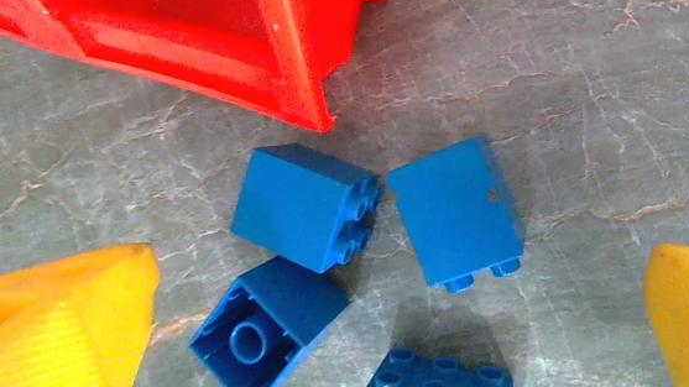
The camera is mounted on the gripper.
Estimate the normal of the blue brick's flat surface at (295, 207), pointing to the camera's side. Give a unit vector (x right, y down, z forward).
(-0.39, 0.14, -0.91)
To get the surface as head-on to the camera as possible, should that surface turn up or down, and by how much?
turn it up by 10 degrees
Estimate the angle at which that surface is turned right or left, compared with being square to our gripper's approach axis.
left by 18 degrees
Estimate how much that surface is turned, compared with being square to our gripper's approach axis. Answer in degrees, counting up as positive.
30
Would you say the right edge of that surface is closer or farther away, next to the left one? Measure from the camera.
closer
